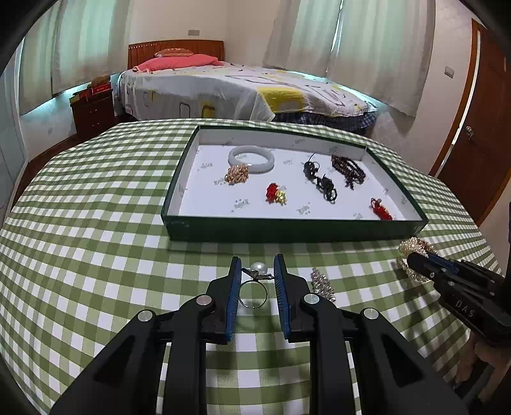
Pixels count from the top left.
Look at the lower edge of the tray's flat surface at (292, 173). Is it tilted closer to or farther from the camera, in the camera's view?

Closer to the camera.

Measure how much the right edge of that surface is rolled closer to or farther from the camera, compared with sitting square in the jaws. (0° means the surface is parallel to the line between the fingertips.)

7 degrees farther from the camera.

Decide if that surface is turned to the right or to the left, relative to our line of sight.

To the right.

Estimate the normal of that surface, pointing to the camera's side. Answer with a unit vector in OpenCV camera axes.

[0.13, -0.71, -0.69]

